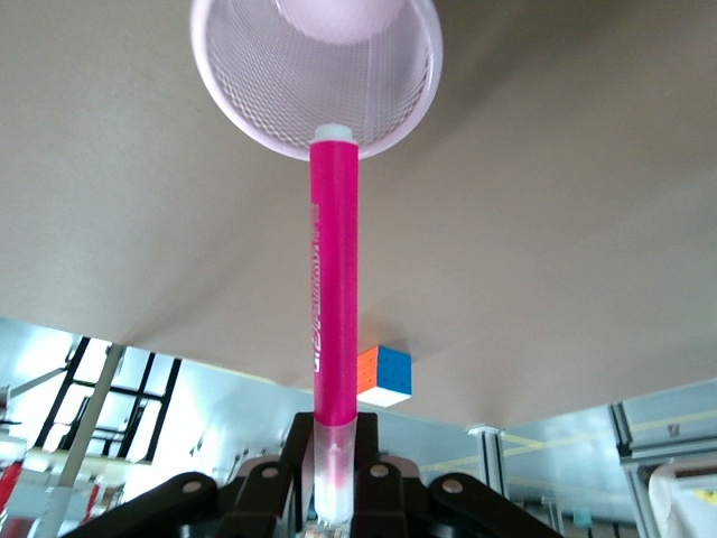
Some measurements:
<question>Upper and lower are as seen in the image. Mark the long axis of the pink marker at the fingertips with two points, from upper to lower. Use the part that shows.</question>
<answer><335, 125> and <333, 523></answer>
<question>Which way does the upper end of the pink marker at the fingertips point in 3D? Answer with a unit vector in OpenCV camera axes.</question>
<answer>[0.02, -0.98, -0.19]</answer>
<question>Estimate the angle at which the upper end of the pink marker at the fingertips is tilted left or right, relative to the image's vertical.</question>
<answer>0 degrees</answer>
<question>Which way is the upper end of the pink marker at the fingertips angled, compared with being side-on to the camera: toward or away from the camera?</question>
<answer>toward</answer>
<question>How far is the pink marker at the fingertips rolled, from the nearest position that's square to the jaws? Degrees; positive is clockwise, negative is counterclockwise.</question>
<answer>2</answer>
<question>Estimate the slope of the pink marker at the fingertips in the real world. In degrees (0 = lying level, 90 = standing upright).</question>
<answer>46 degrees</answer>
